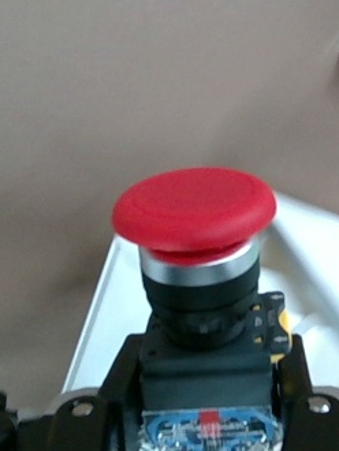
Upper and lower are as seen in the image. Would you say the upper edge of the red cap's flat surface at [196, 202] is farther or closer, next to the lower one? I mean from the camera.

farther

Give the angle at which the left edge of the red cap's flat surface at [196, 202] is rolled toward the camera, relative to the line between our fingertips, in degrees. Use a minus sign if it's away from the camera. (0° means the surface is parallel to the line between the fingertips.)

0

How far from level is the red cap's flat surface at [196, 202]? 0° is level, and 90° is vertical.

82°

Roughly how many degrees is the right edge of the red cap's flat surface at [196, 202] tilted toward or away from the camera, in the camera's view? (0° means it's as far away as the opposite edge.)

toward the camera by 7°

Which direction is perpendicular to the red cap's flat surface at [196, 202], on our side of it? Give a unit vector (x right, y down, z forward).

[-0.08, -0.86, -0.50]

